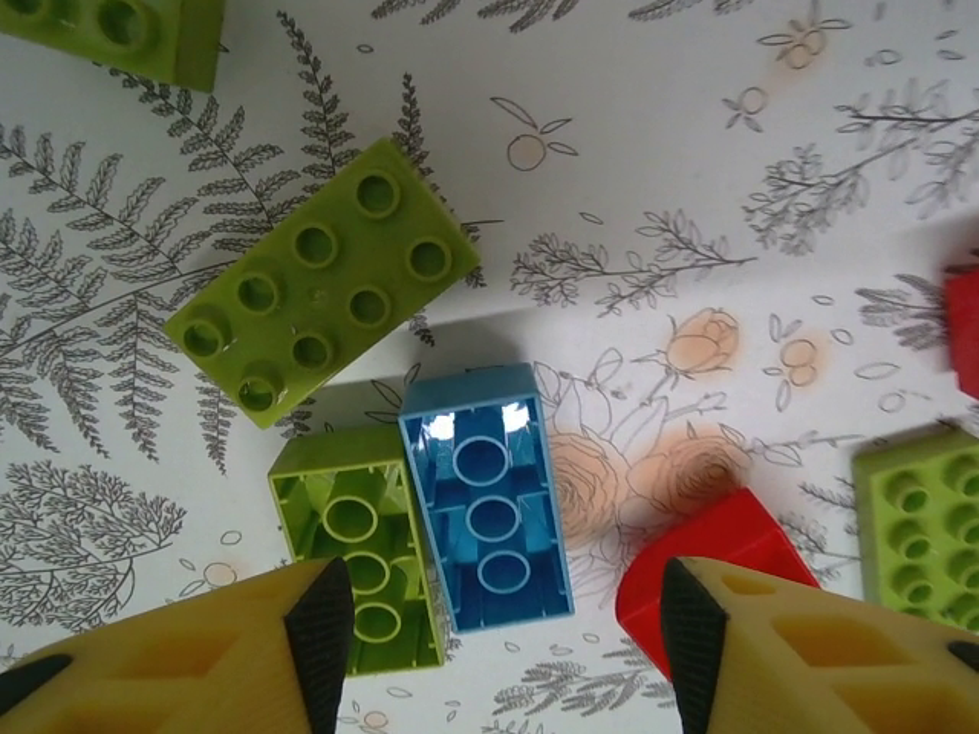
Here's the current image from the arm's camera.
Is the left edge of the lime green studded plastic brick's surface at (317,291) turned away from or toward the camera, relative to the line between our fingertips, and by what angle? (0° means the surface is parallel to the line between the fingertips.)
Toward the camera by 2°.

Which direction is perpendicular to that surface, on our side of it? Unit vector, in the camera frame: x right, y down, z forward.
(0.01, 0.34, -0.94)

